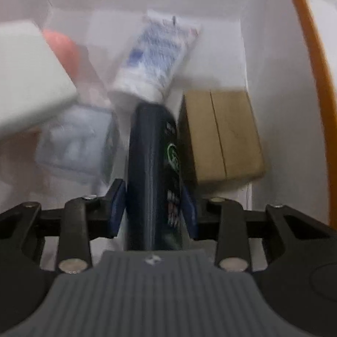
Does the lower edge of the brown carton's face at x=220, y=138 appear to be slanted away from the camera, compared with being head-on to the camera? no
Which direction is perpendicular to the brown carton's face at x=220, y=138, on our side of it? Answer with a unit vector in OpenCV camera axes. x=0.05, y=-0.25, z=-0.97
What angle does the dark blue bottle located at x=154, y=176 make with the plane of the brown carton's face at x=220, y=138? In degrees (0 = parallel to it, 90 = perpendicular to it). 17°
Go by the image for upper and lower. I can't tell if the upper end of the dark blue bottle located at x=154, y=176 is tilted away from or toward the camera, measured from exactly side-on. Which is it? away
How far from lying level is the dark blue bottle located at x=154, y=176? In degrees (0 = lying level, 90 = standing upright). 18°
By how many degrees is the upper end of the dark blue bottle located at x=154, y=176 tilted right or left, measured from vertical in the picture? right by 3°
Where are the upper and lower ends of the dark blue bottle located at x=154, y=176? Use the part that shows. x=158, y=101 and x=150, y=251
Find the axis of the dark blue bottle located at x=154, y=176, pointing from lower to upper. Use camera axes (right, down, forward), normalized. x=0.02, y=-0.85, z=0.52
